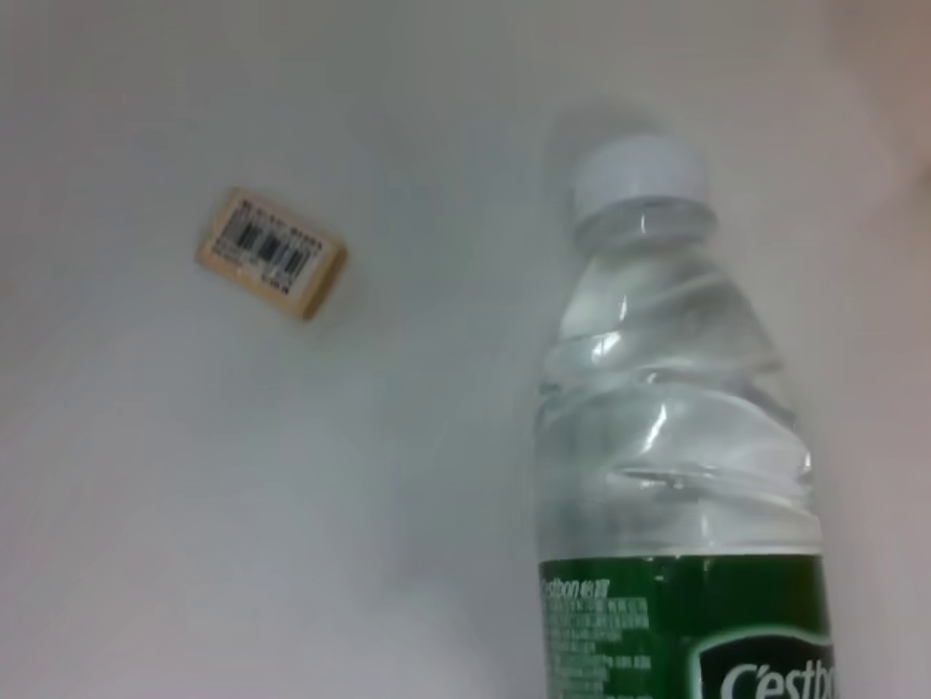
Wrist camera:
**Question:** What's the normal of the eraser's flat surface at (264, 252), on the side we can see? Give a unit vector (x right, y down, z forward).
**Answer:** [-0.04, -0.07, -1.00]

